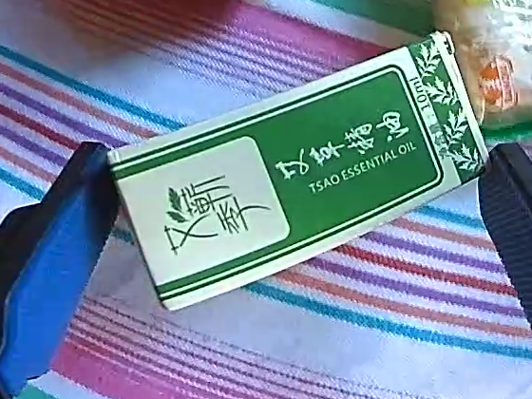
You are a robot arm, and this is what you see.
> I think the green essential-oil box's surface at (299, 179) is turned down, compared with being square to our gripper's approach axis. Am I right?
Nope
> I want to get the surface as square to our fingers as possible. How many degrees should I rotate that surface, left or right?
Turn it 14 degrees left
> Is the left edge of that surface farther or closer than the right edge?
Closer
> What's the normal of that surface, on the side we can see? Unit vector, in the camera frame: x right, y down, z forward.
(0.15, 0.01, -0.99)
